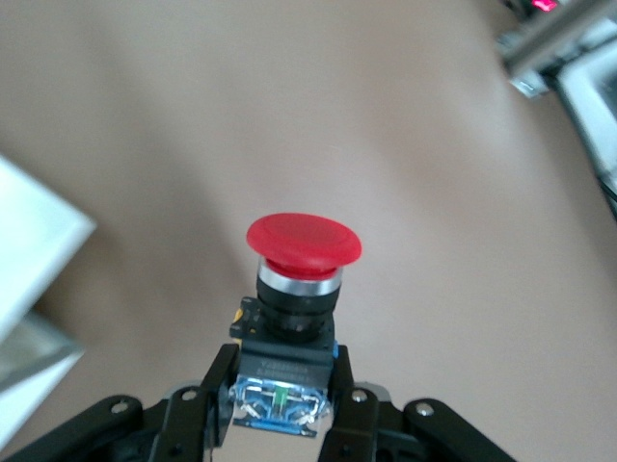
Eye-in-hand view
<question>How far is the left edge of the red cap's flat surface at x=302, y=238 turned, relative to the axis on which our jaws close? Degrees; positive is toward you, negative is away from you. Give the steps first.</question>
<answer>Normal (right, down, forward): (0.15, -0.90, -0.41)
Line between the fingertips: (1.00, -0.01, 0.00)
Result: 9</answer>
